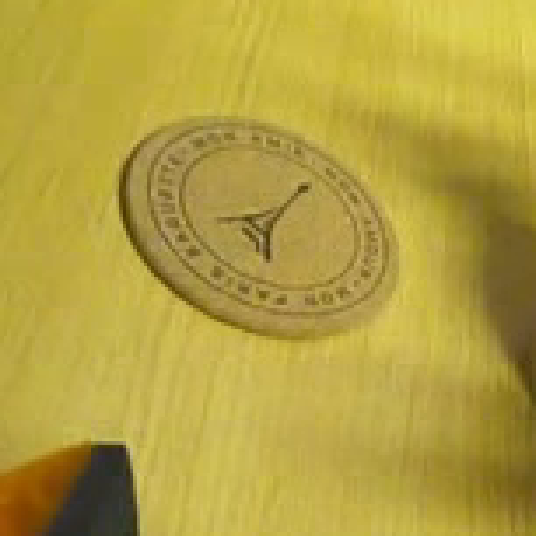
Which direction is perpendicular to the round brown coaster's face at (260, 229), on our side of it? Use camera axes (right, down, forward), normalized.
(0.39, -0.55, -0.74)

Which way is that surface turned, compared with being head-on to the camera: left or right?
right

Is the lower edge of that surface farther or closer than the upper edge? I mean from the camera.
closer

